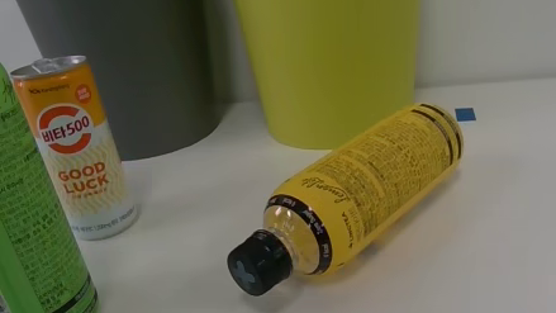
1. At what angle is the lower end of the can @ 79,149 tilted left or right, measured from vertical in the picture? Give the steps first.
Ends: lower 109,235; upper 46,57
Result: Right by 20 degrees.
